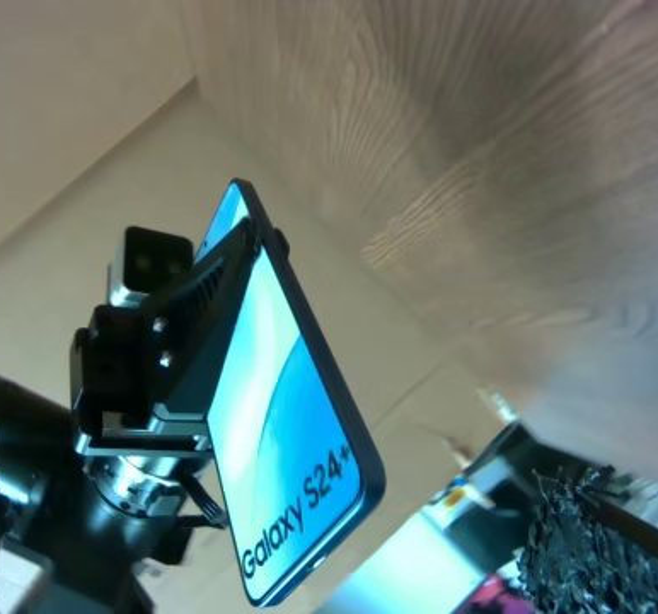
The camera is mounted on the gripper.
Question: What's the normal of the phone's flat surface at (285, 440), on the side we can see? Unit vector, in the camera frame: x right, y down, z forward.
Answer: x=-0.79, y=-0.20, z=-0.57

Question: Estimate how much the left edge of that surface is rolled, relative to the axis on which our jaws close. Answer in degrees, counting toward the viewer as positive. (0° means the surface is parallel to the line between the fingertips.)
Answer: -58

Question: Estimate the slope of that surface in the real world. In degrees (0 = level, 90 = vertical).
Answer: 60°

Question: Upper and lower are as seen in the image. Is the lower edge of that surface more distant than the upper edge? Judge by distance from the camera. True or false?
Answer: false

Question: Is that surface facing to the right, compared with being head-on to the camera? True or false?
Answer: false

